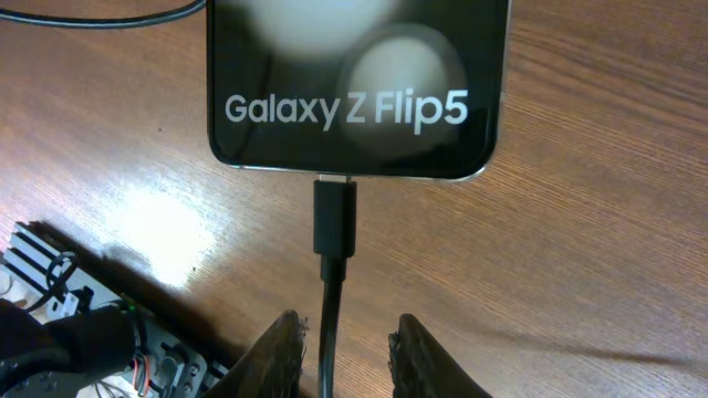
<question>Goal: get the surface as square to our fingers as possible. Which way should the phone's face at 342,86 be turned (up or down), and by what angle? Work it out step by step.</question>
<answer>Normal (right, down, forward): x=-0.28, y=0.10, z=-0.96
Fingers: x=0.00, y=-0.42, z=0.91
Result: turn it 19 degrees down</answer>
